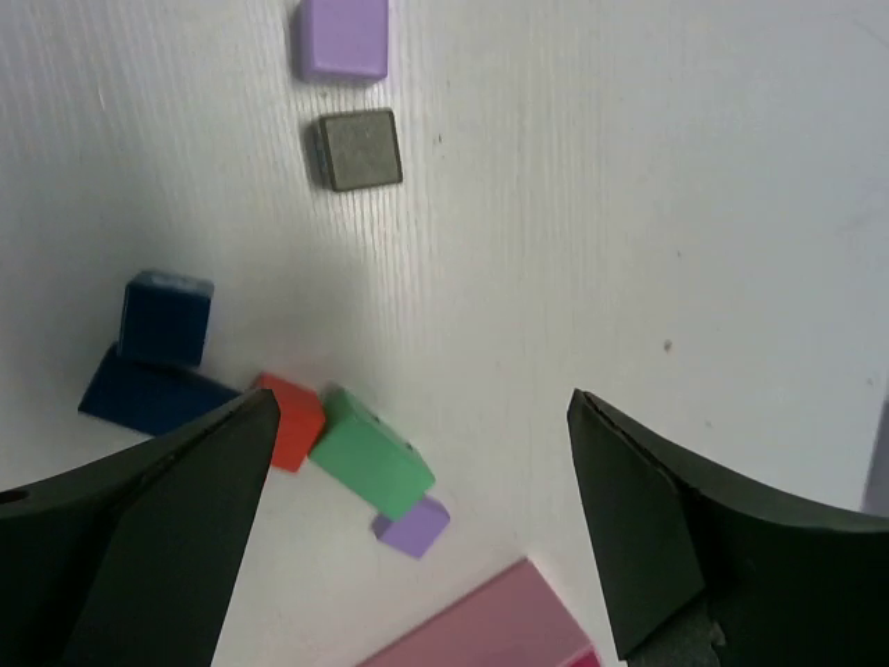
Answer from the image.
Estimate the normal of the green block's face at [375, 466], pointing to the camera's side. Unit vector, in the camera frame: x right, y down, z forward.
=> [0.34, 0.26, -0.90]
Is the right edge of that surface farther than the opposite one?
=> yes
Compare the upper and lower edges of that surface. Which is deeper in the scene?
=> lower
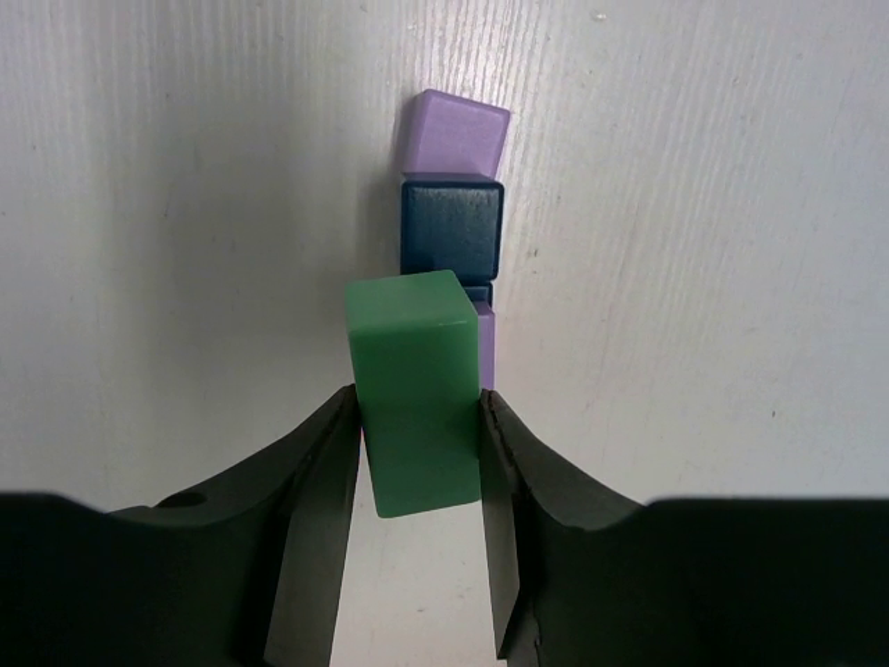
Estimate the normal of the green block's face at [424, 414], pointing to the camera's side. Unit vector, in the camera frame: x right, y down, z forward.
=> [0.20, 0.41, -0.89]
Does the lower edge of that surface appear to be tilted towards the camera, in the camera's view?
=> no
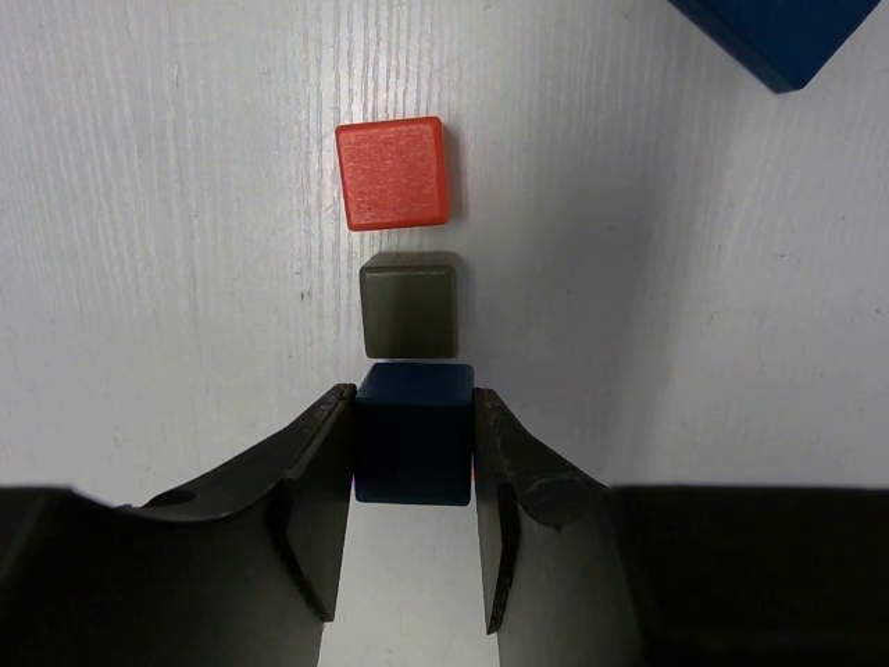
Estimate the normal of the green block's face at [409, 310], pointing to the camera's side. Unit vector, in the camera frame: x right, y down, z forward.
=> [-0.06, 0.29, -0.95]
